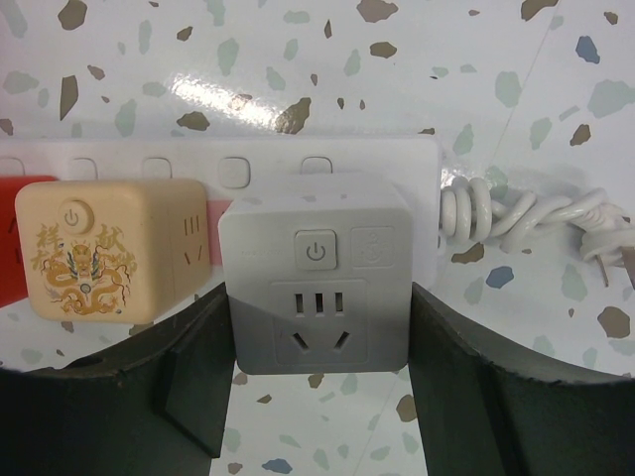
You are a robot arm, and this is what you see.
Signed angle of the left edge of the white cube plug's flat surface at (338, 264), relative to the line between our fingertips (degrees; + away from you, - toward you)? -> 0
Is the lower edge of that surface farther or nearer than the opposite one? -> Farther.
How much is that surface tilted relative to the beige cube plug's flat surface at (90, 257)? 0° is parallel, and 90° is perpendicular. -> 9 deg.
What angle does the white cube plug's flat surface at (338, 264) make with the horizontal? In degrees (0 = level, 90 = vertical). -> 9 deg.
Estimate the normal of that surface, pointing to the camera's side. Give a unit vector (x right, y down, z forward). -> x=-0.02, y=0.29, z=-0.96
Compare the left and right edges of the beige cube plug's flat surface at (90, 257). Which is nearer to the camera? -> Right.
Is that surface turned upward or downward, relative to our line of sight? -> Down.
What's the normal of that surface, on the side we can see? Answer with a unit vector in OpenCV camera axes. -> x=-0.11, y=0.16, z=-0.98
